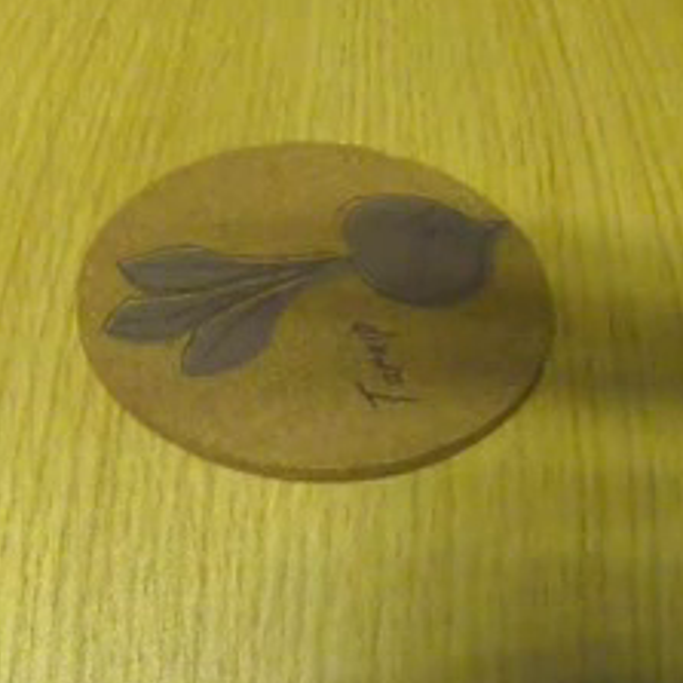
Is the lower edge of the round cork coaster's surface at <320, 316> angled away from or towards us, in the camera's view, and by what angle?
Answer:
36° towards us
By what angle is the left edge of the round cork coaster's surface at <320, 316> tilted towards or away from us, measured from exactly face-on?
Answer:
5° towards us
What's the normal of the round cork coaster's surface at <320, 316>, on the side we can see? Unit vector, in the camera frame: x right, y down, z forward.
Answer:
(0.09, -0.56, -0.83)
